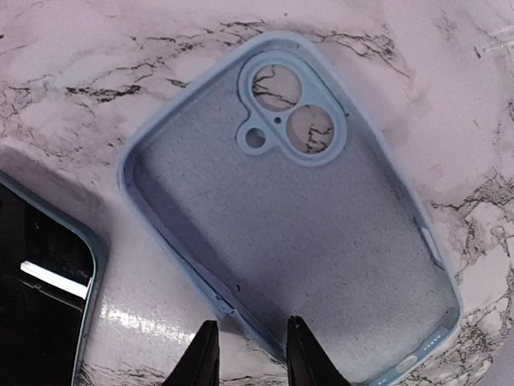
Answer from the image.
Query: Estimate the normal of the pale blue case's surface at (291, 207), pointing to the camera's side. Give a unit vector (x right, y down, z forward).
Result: (0.10, 0.15, -0.98)
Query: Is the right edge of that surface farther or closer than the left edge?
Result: farther
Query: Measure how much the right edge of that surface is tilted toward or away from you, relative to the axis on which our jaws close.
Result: away from me by 4 degrees
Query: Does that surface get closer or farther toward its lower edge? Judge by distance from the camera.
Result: farther
